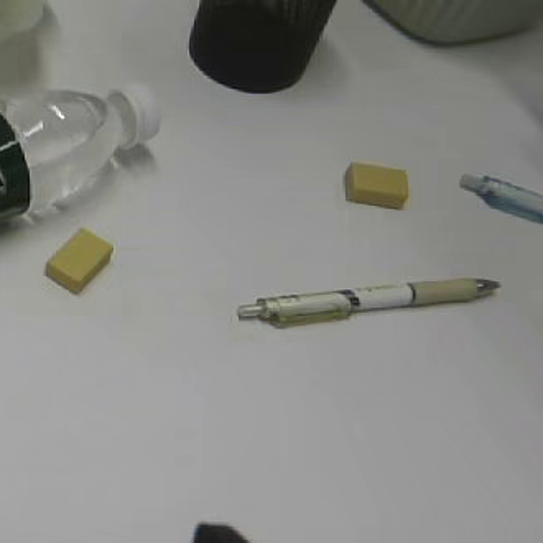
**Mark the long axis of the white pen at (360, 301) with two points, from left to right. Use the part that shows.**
(237, 317) and (499, 284)

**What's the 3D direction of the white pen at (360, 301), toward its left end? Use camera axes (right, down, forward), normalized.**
[-0.89, 0.09, -0.44]

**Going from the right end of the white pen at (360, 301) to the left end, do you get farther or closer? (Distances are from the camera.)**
closer

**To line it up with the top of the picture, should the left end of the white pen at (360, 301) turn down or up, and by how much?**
turn it 7 deg up

